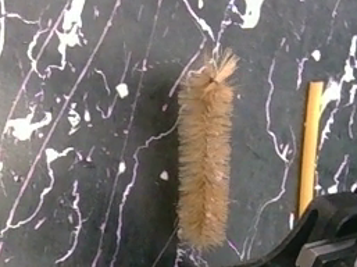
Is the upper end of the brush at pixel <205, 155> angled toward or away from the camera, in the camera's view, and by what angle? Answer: 8 deg toward the camera.
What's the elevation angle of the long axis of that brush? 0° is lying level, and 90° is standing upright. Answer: 5 deg.
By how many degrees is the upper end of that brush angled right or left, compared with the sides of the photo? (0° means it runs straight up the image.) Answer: 2 deg right.
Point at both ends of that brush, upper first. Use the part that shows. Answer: <209, 52> and <201, 251>
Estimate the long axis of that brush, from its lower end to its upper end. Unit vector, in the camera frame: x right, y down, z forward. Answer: (0.00, -0.99, -0.10)
